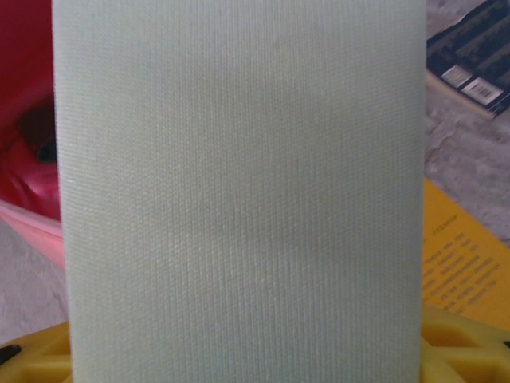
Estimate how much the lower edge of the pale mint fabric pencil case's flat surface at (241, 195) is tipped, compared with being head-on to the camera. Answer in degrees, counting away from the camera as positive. 3
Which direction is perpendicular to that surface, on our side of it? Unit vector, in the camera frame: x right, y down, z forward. (0.03, 0.04, -1.00)
